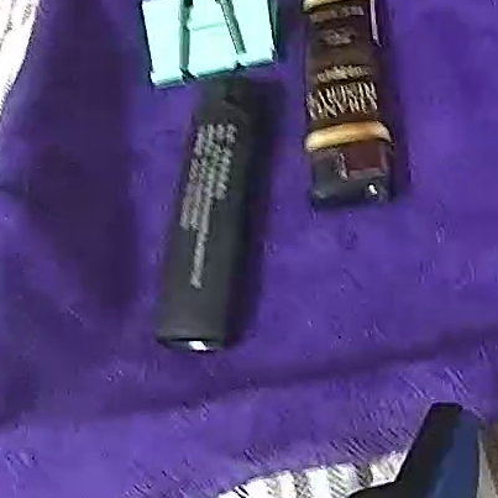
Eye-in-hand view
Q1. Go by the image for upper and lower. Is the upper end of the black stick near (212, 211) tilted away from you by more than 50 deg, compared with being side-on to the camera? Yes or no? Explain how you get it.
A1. Ends: upper (238, 74); lower (195, 351)
Axis, lower to upper (right, down, forward): x=0.11, y=-0.89, z=0.44
Result: no

